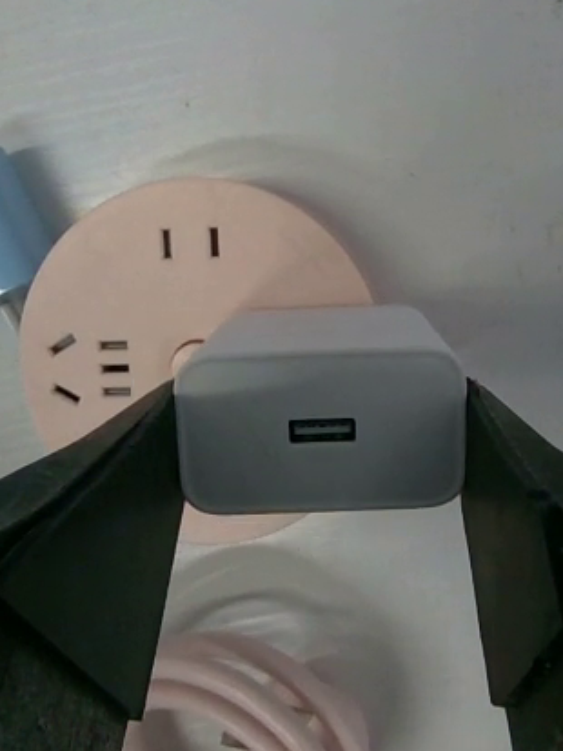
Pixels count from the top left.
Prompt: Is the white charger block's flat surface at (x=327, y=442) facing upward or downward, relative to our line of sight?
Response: Down.

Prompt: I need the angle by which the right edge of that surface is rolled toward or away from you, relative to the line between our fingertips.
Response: 3 degrees away.

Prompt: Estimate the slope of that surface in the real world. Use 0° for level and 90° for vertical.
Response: 4 degrees.

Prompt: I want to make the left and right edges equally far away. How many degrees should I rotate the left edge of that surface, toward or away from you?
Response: 0 degrees.

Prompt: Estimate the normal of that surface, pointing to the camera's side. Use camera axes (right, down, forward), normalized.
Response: [-0.06, 0.24, -0.97]

